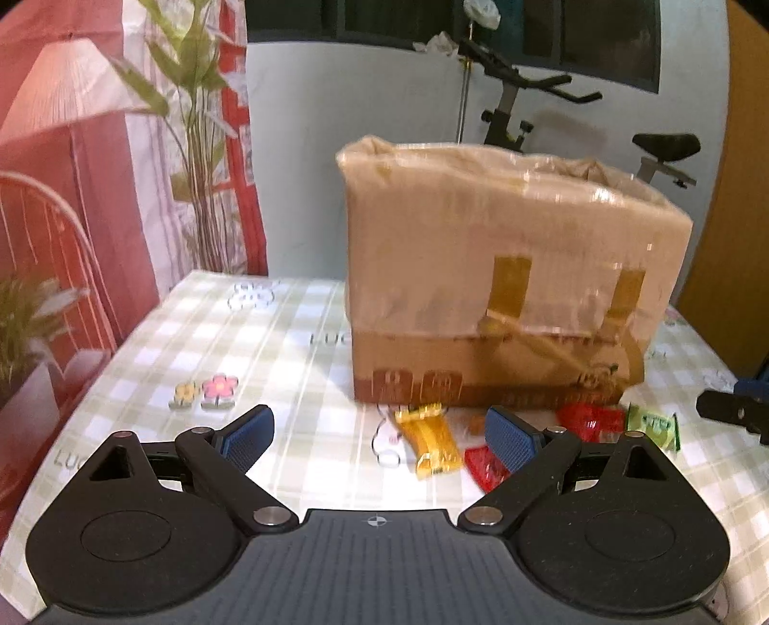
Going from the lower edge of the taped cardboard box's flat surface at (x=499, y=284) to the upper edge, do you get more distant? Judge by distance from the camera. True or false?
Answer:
False
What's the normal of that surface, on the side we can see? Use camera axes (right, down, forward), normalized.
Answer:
x=-0.06, y=0.57, z=-0.82
